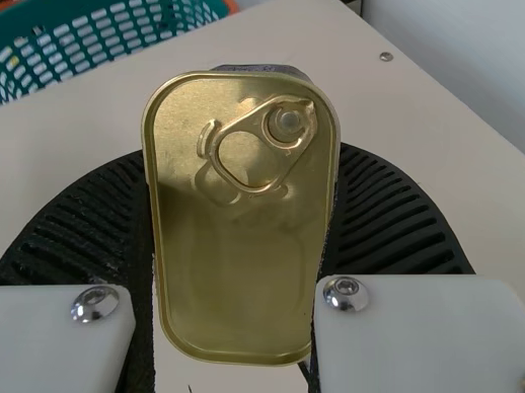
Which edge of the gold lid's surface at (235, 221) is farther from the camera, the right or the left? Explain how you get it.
Normal (right, down, forward): x=-0.08, y=0.34, z=-0.94
Result: the left edge
